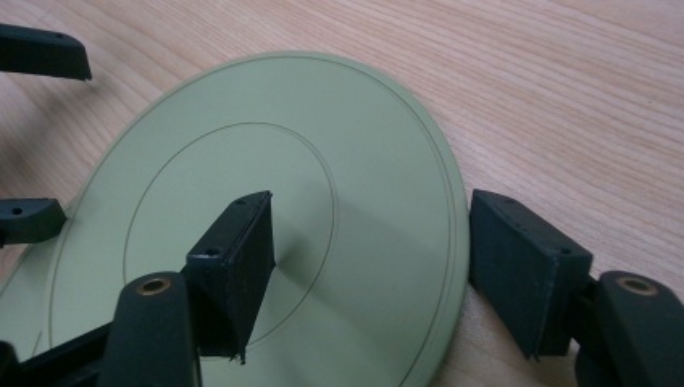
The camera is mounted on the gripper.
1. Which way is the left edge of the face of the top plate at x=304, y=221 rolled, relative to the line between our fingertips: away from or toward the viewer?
Away from the viewer.
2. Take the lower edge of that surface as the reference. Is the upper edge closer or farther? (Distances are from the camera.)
Farther.
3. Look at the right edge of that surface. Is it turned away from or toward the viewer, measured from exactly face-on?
Toward the viewer.
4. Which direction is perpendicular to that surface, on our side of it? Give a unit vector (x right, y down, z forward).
[-0.27, -0.37, -0.89]
